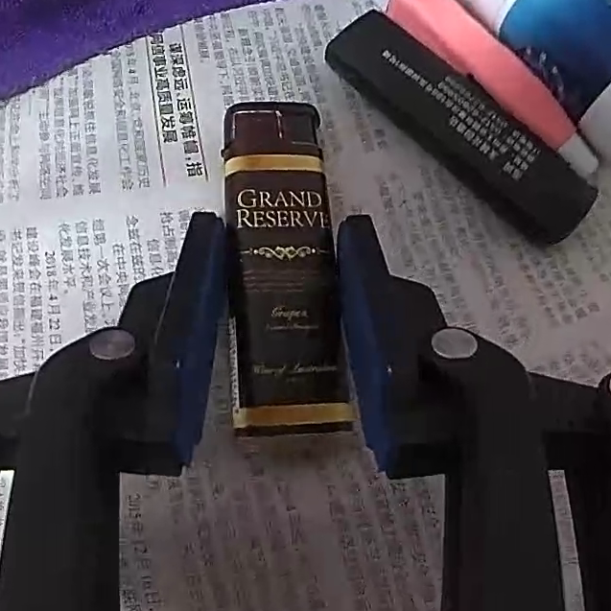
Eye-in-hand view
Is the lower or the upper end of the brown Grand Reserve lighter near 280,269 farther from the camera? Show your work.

Ends: upper 268,101; lower 293,435
Axis, lower to upper (right, down, forward): [-0.09, -0.97, 0.22]
Result: upper

